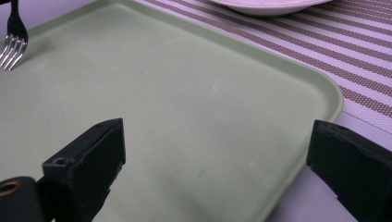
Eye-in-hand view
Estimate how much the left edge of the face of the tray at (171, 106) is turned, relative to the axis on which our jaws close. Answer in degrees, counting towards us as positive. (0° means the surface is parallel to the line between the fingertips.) -8
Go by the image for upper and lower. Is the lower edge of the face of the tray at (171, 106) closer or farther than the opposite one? closer
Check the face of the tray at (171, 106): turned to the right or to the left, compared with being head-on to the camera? left
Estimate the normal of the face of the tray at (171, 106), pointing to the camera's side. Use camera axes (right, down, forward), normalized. x=-0.13, y=-0.63, z=-0.77
